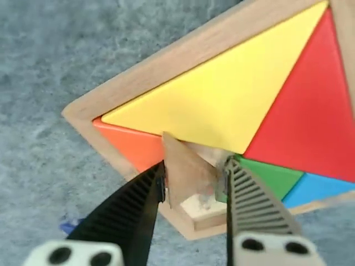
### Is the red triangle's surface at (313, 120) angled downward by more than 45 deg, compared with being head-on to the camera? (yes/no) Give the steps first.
Normal (right, down, forward): x=-0.05, y=0.60, z=-0.80
Result: No

